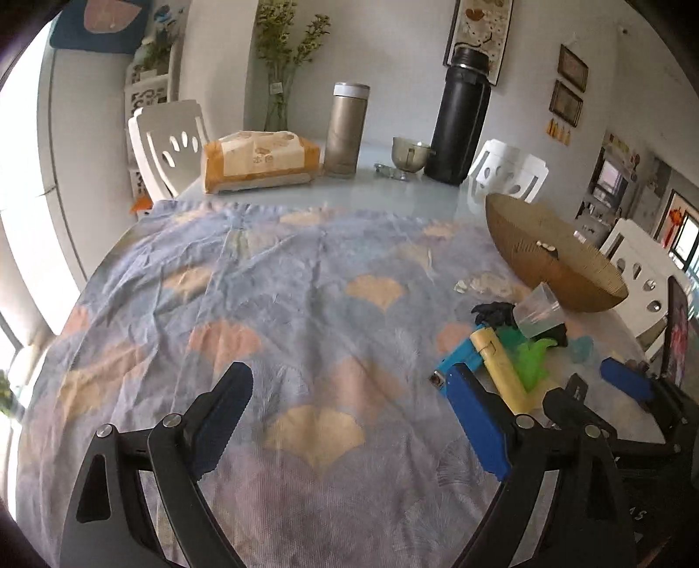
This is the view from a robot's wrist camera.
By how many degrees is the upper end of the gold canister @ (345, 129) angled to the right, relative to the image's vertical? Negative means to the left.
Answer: 12
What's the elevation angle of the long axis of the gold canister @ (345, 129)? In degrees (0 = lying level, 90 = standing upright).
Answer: 88 deg
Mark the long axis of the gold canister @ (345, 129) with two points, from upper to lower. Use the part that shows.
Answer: (355, 83) and (336, 176)
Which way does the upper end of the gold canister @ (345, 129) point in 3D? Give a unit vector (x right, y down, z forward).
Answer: (0.19, -0.77, -0.61)
